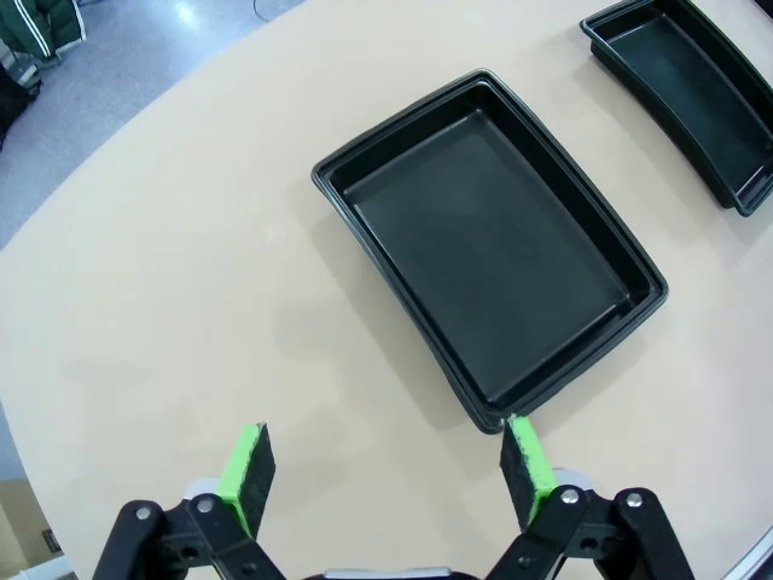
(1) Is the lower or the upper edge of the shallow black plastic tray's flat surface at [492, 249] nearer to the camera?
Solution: the lower edge
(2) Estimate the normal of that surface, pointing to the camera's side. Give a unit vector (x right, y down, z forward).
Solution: [-0.11, -0.19, -0.98]
